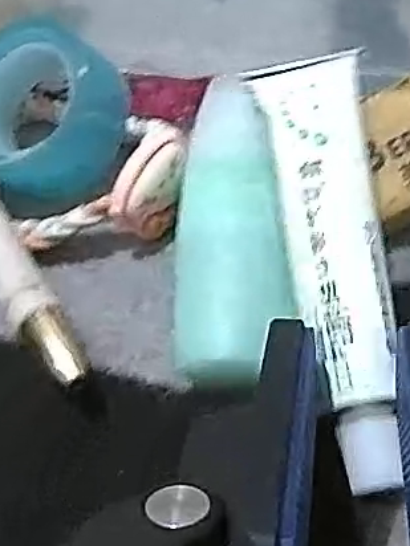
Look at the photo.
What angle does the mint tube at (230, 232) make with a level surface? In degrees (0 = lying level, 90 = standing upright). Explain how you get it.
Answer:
Ends: lower (230, 388); upper (232, 76)
Axis, upper to lower (right, down, forward): x=-0.02, y=0.89, z=-0.46
Up: x=-0.25, y=-0.56, z=-0.79
Result: 7 degrees.
